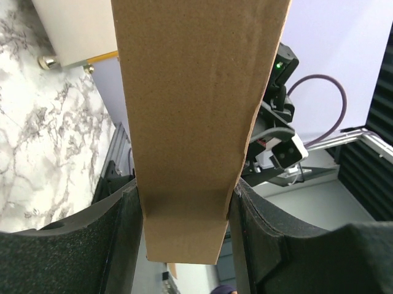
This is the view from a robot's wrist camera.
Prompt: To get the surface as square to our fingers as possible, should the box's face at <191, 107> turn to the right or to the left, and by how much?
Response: turn it 1° right

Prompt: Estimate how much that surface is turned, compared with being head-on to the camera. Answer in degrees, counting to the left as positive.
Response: 2

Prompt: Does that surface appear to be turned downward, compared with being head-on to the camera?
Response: yes

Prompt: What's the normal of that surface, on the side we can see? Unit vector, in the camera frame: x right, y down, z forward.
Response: (-0.02, 0.62, -0.79)

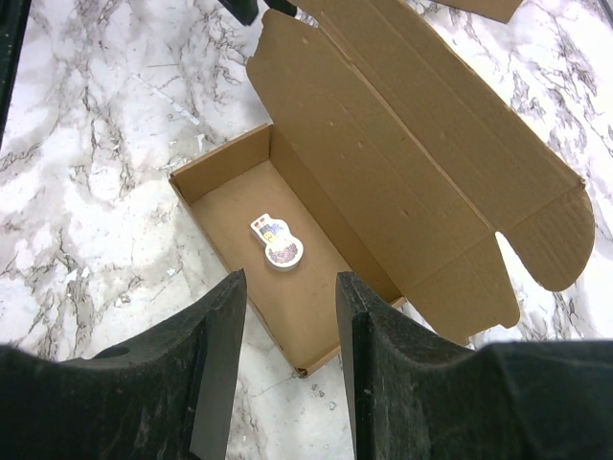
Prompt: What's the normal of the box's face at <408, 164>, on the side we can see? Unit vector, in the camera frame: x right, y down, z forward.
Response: (-0.75, 0.36, -0.56)

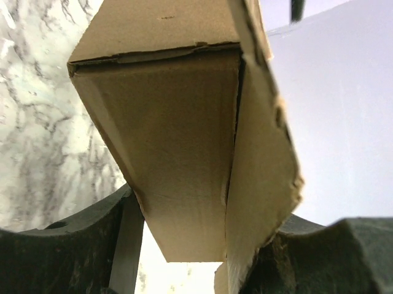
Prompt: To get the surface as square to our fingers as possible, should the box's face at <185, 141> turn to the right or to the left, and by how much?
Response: turn it 4° right

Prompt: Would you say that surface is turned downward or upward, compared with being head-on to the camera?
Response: down

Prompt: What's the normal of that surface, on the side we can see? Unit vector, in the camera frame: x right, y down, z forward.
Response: (-0.06, 0.73, -0.68)

